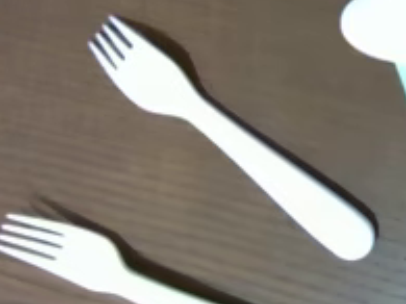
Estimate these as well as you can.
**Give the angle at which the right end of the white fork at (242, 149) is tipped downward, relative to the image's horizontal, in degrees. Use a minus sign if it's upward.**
38

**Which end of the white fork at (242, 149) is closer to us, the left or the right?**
The right end.

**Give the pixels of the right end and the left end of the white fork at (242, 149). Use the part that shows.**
(370, 249) and (93, 32)

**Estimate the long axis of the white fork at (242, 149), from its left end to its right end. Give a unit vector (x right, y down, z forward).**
(0.70, 0.61, -0.37)

